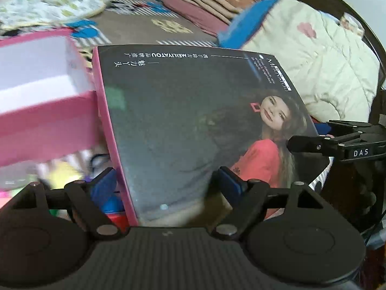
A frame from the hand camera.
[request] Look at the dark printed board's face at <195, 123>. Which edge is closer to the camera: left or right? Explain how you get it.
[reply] Normal (right, down, forward): (0.41, -0.36, -0.84)
Result: the left edge
